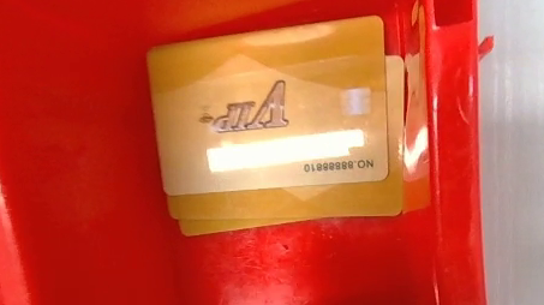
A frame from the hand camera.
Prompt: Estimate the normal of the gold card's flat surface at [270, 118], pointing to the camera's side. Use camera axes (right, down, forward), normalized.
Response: (-0.23, 0.00, -0.97)

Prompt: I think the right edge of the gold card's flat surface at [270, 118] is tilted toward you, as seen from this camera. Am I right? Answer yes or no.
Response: Yes

